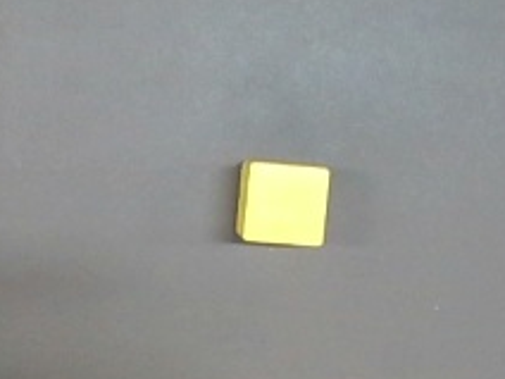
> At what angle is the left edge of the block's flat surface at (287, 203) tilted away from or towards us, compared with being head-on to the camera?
5° towards us.
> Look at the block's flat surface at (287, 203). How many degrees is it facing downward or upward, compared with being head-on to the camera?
3° downward.
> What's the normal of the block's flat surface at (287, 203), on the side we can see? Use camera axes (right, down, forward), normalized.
x=0.05, y=0.03, z=-1.00
